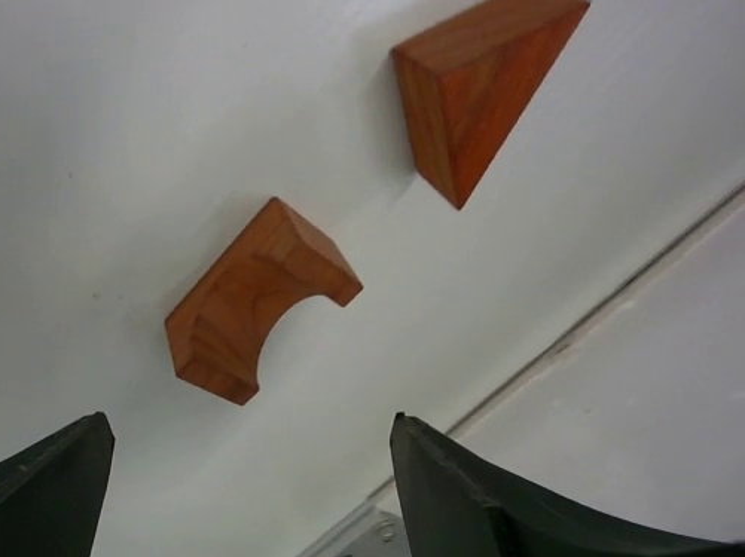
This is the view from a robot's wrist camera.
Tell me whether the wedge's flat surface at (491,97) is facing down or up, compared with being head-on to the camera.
down
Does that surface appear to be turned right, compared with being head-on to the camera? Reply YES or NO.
YES
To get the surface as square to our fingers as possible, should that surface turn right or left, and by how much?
turn it left by 14°
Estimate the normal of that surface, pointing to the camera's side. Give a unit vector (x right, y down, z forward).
(0.36, 0.53, -0.77)
